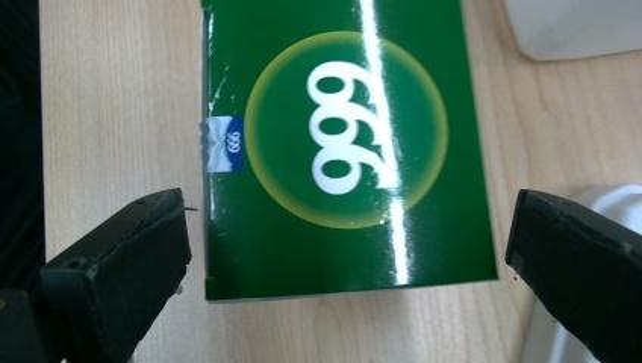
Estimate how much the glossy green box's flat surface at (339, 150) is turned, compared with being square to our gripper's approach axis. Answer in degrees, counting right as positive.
1
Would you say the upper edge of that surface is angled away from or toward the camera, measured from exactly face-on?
away
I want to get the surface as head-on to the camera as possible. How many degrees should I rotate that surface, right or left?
turn it left by 4°
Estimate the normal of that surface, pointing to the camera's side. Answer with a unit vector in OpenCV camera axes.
[0.02, -0.13, -0.99]
